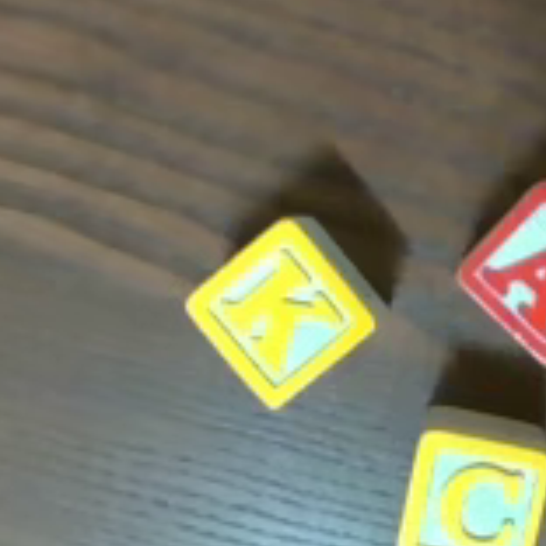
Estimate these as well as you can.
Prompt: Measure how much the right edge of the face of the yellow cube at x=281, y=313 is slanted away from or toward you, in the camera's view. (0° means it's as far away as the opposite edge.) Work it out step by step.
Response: Normal (right, down, forward): [-0.17, 0.06, -0.98]
Result: toward by 9 deg

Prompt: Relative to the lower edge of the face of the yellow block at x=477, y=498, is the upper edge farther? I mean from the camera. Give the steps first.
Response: Normal (right, down, forward): [-0.16, 0.07, -0.99]
Result: no

